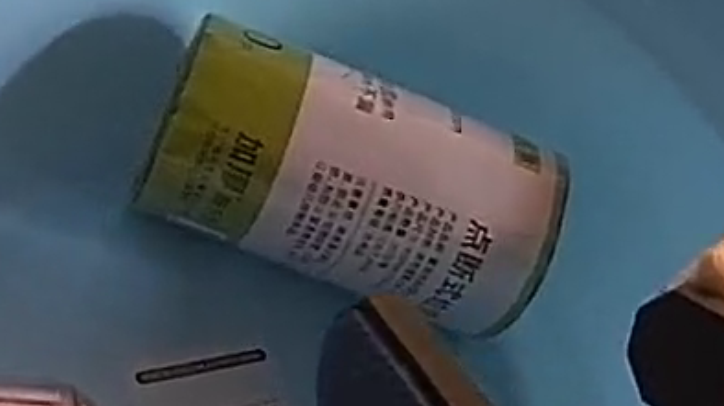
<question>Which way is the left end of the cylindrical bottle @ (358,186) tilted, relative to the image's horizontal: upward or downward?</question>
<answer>up</answer>
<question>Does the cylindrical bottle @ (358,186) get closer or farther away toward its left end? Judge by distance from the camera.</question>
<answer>closer</answer>
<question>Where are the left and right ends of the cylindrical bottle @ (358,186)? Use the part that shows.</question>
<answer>(163,109) and (551,261)</answer>
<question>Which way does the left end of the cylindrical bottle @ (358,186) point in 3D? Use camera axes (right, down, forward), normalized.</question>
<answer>[-0.91, -0.36, -0.19]</answer>
